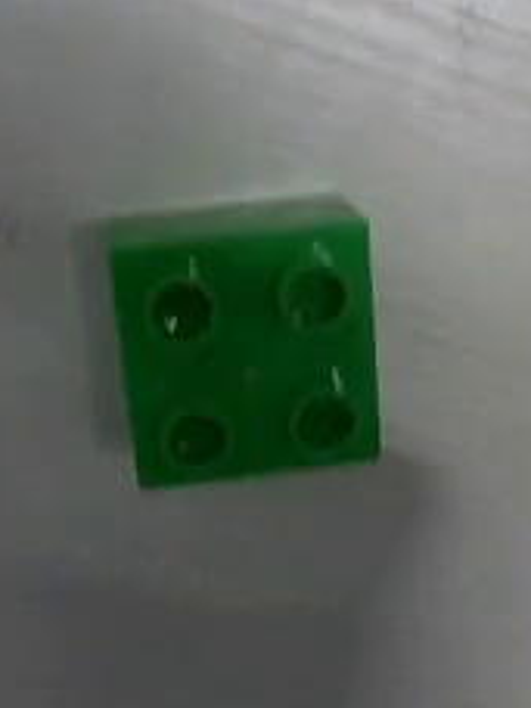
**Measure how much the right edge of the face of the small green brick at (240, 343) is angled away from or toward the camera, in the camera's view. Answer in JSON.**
{"direction": "away", "degrees": 8}

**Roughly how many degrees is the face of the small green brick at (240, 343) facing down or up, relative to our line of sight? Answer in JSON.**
{"direction": "down", "degrees": 16}

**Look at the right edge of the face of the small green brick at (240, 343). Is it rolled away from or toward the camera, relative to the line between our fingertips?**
away

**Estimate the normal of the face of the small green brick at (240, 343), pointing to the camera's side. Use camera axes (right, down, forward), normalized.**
x=0.15, y=0.28, z=-0.95

